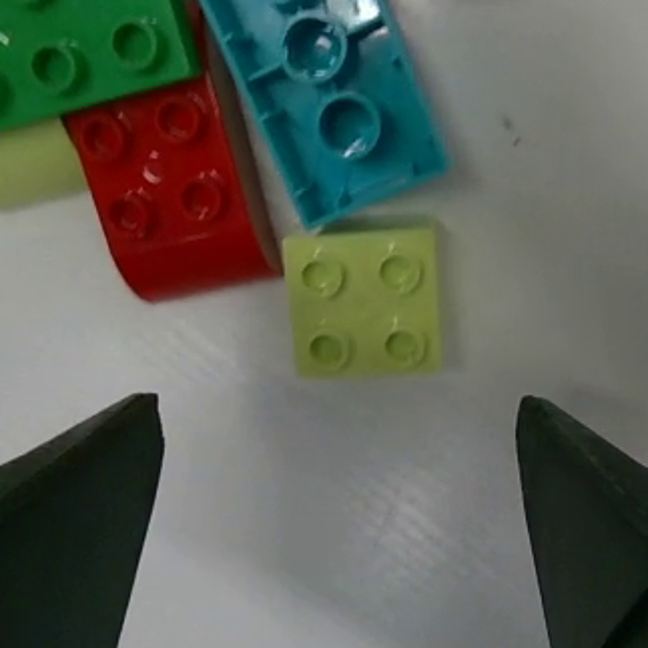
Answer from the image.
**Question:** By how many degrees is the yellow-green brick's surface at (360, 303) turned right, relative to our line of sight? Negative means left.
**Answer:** -3

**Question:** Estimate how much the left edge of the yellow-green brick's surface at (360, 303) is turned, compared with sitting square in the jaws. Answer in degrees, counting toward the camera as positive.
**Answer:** -2

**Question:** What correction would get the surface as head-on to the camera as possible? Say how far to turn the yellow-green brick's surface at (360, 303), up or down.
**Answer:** Turn it up by 17°

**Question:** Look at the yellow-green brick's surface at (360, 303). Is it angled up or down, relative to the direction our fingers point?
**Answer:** Up

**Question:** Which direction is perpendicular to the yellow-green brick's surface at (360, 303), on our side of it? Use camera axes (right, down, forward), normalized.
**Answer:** [-0.09, 0.31, -0.95]

